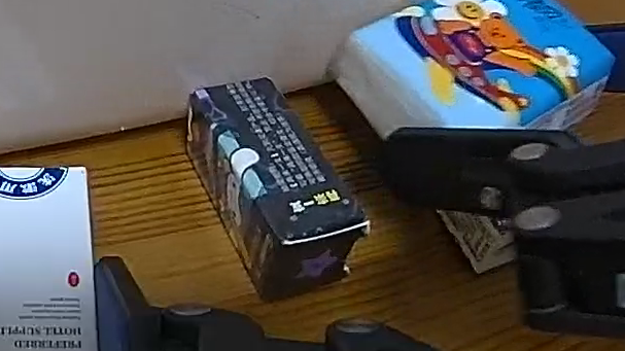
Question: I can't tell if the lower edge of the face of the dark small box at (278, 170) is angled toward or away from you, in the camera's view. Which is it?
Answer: toward me

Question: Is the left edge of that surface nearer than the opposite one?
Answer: yes

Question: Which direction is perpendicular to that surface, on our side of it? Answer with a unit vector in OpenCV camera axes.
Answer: (0.24, -0.66, -0.71)

